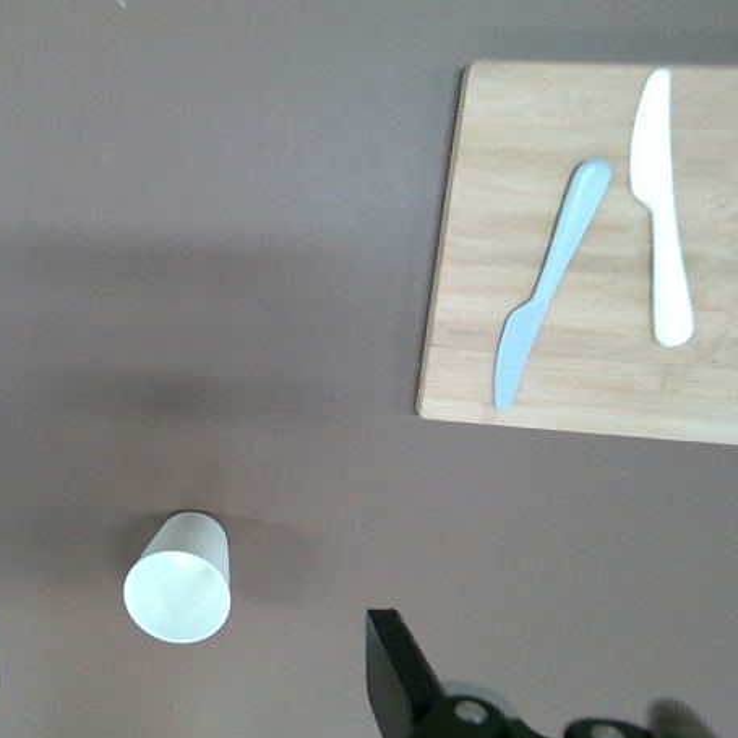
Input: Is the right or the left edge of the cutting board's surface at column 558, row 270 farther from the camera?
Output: right
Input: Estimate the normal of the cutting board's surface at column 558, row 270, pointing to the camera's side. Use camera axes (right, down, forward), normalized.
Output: (0.11, 0.23, -0.97)
